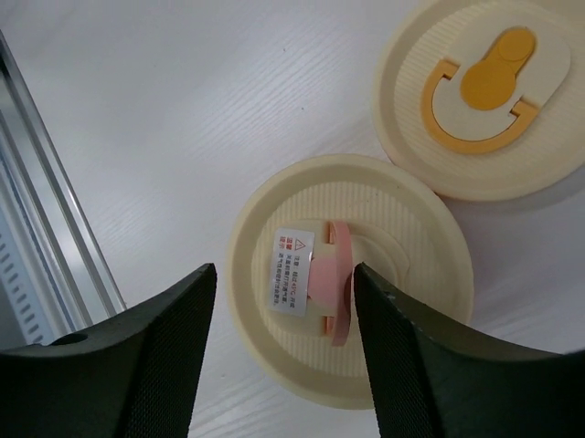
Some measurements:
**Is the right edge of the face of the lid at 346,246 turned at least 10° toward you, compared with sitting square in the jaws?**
Yes.

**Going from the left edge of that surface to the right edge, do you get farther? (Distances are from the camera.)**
No.

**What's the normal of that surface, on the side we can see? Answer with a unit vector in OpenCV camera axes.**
x=-0.34, y=-0.06, z=-0.94

